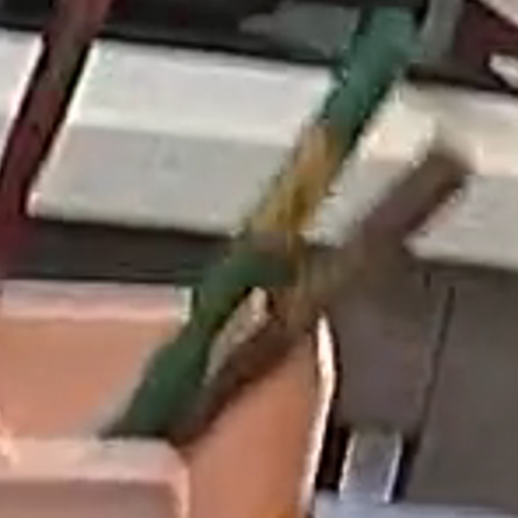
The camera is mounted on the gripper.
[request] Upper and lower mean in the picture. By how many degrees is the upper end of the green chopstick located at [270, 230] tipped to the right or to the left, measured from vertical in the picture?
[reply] 33 deg right
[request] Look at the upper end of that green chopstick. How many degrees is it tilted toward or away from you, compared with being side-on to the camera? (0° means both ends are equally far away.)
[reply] 9 deg toward
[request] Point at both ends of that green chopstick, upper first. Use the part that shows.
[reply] [413, 9] and [122, 449]
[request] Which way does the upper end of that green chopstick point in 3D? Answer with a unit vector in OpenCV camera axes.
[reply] (0.56, -0.81, -0.17)
